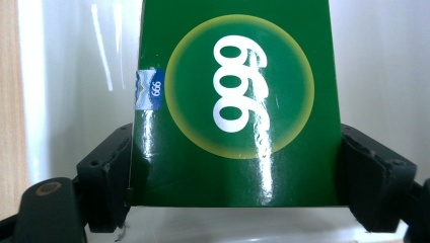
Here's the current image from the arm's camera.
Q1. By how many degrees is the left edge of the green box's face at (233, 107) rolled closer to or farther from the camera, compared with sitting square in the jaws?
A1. 0 degrees

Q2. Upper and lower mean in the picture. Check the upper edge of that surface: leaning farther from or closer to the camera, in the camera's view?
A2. farther

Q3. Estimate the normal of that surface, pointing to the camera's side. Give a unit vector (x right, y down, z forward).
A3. [0.01, -0.13, -0.99]

